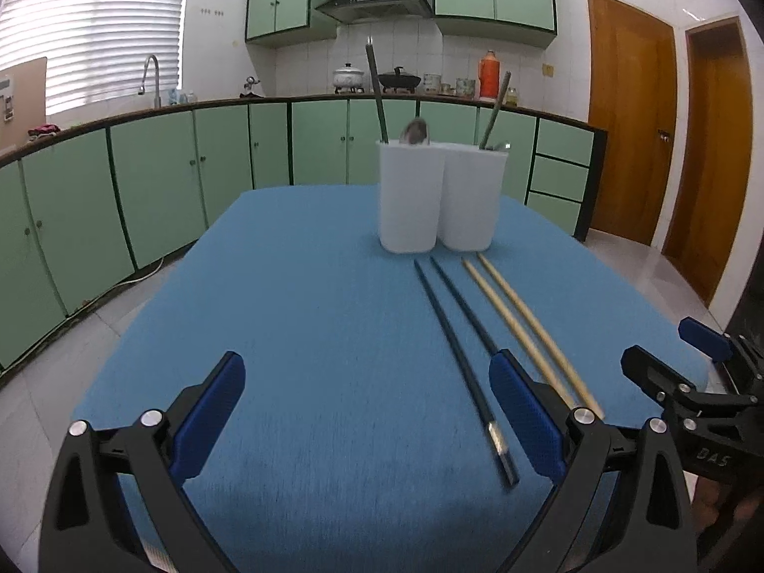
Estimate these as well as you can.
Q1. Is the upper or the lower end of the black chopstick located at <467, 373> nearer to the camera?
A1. Lower.

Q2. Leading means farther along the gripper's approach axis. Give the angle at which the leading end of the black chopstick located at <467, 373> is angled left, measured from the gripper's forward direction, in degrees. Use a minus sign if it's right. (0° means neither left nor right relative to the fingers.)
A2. 5

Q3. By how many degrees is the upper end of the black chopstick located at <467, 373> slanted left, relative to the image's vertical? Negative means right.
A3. 24

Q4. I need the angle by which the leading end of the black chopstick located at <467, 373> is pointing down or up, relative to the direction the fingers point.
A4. Up by 13 deg.

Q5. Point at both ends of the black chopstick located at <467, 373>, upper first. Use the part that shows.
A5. <413, 260> and <514, 485>

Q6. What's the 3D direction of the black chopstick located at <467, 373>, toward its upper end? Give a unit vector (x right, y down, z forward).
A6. [-0.14, -0.54, 0.83]

